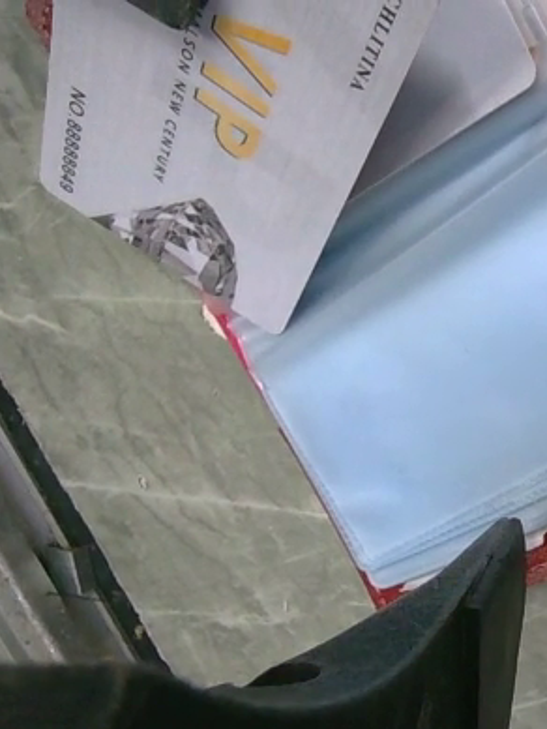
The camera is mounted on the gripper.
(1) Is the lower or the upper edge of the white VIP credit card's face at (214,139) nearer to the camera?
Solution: The upper edge
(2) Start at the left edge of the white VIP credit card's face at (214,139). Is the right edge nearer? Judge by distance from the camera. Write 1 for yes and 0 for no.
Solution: 1
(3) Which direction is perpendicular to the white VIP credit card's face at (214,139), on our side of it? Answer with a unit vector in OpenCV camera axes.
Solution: [-0.49, 0.57, -0.66]
